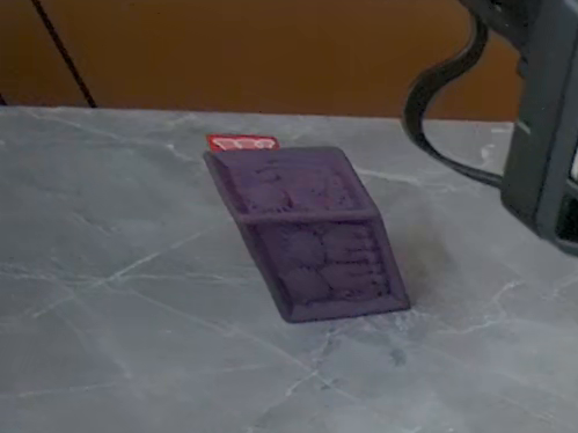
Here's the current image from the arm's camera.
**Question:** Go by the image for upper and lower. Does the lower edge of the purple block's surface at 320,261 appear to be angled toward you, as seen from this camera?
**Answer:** no

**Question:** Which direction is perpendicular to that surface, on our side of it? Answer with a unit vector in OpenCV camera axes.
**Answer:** (0.17, 0.54, -0.82)

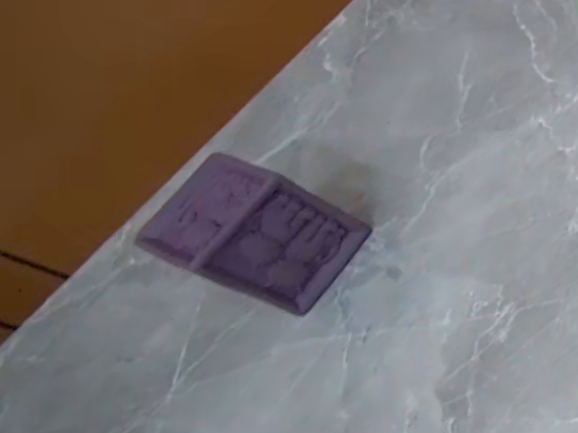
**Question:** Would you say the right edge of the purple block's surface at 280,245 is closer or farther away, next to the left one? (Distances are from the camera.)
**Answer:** farther away

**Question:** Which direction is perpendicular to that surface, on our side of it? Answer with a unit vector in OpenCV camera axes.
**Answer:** (0.44, 0.25, -0.86)

